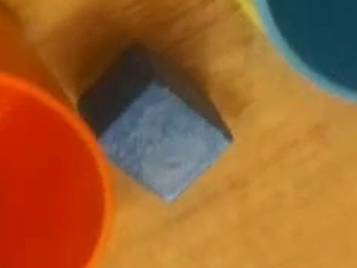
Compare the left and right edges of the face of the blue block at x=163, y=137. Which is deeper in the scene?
The right edge.
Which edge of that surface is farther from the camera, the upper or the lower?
The lower edge.
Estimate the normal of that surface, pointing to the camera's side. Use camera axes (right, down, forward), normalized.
(0.17, 0.51, -0.84)
